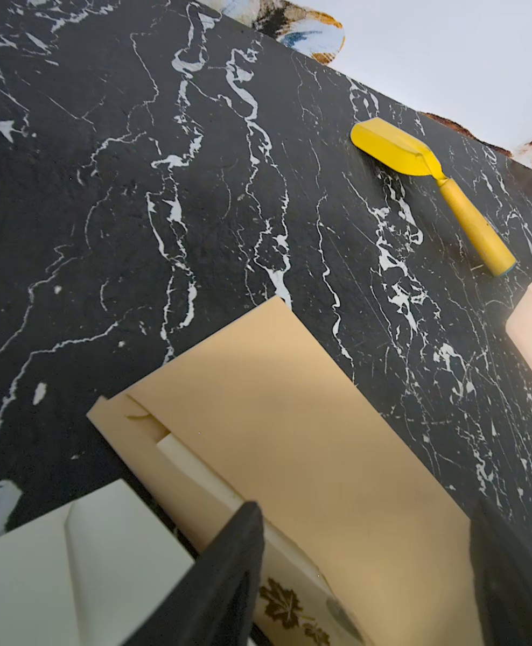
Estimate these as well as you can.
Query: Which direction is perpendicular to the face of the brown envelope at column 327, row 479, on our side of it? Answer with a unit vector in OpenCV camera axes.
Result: [0.29, -0.47, -0.83]
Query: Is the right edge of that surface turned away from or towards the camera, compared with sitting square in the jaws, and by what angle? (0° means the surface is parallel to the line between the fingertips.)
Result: away from the camera by 30°
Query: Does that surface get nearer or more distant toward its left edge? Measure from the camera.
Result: nearer
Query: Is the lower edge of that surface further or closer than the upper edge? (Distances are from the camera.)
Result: closer
